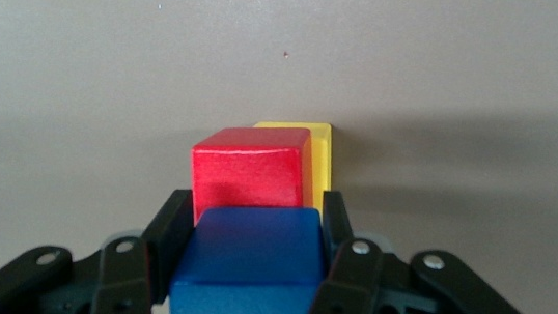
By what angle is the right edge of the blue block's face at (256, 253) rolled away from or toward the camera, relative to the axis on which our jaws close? 1° toward the camera
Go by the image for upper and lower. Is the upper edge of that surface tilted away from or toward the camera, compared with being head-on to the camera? away from the camera
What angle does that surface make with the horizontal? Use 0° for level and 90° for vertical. 83°
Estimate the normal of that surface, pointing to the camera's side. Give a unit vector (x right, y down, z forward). (-0.04, -0.93, -0.37)
